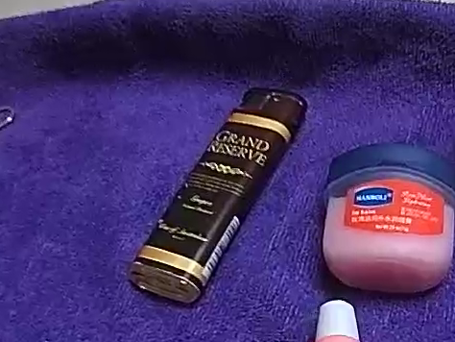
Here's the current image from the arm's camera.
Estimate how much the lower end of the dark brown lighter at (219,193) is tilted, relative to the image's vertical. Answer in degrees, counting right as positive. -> -31
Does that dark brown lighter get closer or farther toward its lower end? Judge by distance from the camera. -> closer
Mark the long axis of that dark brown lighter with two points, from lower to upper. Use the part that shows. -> (157,301) and (285,87)
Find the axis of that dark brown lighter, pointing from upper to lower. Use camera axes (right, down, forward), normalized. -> [-0.43, 0.71, -0.55]
